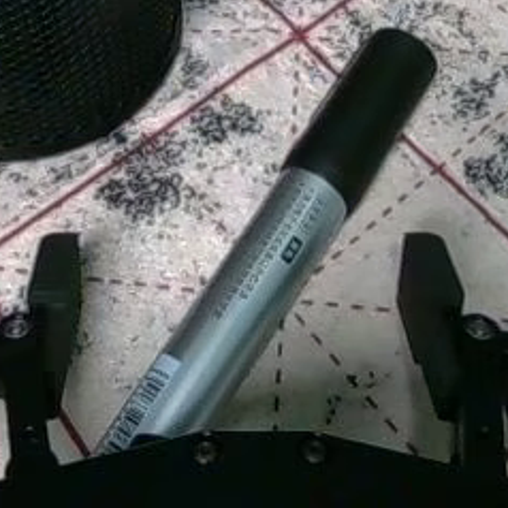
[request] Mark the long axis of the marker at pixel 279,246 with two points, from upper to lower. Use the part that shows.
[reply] 412,36 and 131,480
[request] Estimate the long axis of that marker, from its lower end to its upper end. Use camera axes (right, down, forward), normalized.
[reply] [0.53, -0.79, 0.31]
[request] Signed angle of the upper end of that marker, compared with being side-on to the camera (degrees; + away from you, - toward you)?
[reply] 21
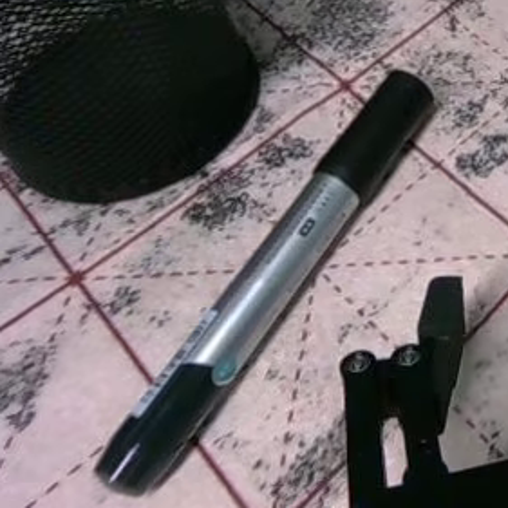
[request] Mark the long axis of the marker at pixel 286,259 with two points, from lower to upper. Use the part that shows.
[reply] 114,488 and 419,81
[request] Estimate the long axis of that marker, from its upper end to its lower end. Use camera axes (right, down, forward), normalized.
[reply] [-0.57, 0.79, -0.21]
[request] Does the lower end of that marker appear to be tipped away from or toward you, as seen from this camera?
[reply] Toward.
